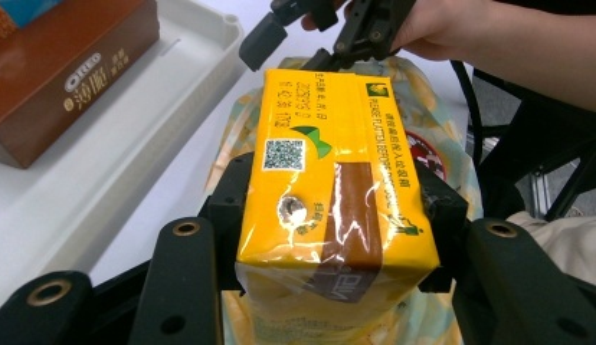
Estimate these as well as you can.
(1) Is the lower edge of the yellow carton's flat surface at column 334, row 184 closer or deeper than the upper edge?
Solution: closer
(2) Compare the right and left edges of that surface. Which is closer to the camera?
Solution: left
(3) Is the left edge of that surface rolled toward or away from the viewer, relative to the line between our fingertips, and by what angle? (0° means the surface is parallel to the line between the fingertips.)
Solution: 4° toward
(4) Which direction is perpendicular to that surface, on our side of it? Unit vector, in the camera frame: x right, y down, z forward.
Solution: x=0.08, y=-0.57, z=-0.82
